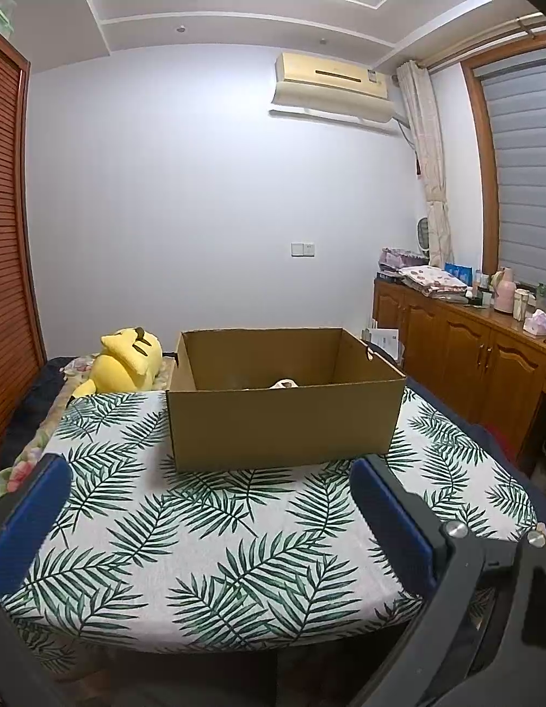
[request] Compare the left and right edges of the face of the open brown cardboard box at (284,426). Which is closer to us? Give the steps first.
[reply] Normal (right, down, forward): [0.20, 0.39, -0.90]
Result: left
